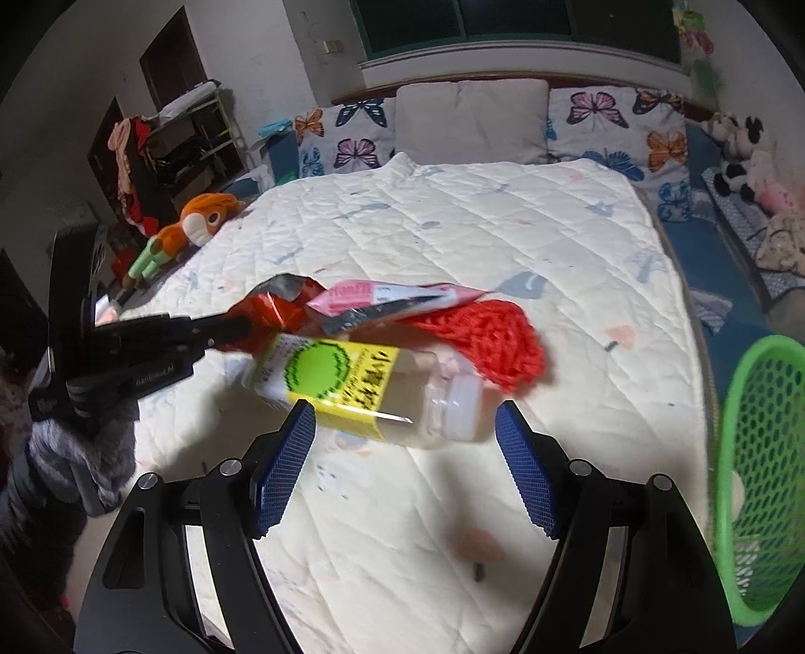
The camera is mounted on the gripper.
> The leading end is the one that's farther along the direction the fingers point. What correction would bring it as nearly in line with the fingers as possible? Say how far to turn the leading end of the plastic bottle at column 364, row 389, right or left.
turn it 71° right
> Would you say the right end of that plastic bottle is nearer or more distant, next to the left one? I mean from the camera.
nearer
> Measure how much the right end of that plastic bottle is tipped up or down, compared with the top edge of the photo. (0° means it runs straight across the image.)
15° down
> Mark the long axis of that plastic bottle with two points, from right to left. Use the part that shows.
column 480, row 417 and column 251, row 354
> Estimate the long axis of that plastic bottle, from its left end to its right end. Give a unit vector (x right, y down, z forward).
x=0.94, y=0.18, z=-0.29
